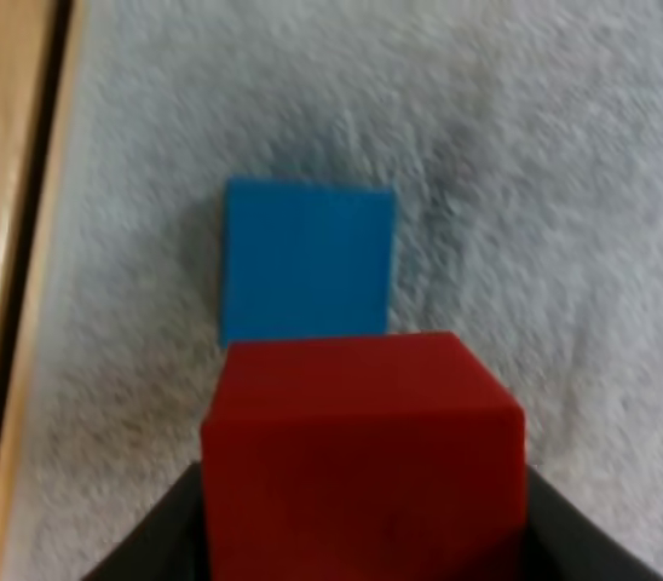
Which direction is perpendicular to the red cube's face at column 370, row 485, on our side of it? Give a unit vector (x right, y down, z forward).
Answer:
x=0.02, y=0.07, z=-1.00
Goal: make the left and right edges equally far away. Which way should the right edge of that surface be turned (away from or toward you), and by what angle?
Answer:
turn it 4 deg toward me
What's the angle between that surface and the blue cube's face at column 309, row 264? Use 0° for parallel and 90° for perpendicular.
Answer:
8 deg
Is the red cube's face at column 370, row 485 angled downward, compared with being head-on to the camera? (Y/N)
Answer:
Y
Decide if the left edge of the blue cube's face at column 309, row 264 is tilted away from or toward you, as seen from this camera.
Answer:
toward me
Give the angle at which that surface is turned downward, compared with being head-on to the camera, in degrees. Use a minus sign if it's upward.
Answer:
3
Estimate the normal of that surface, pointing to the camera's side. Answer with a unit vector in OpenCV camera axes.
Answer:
x=0.17, y=0.08, z=-0.98
